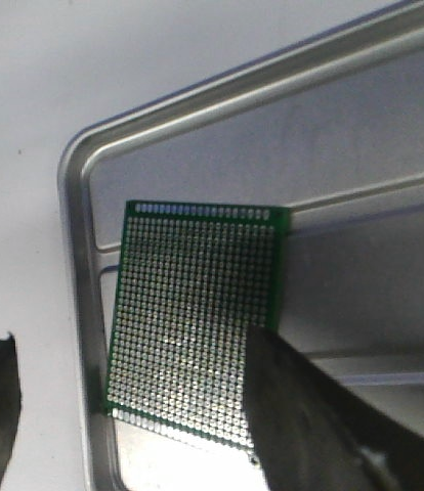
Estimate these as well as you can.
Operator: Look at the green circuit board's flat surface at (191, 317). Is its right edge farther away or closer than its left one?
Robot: closer
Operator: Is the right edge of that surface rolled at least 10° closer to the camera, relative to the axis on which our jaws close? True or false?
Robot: true
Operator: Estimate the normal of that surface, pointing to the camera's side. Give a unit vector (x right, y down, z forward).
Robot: x=-0.40, y=-0.07, z=-0.91
